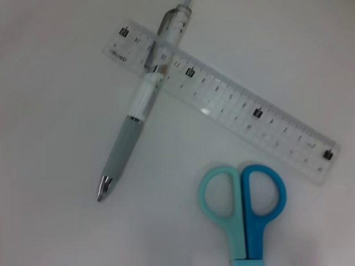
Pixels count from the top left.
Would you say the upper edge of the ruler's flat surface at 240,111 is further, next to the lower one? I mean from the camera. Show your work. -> Normal (right, down, forward): [-0.03, -0.18, -0.98]
Result: Yes.
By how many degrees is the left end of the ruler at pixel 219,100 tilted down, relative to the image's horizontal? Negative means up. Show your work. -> Ends: left 111,34; right 333,168
Result: -31
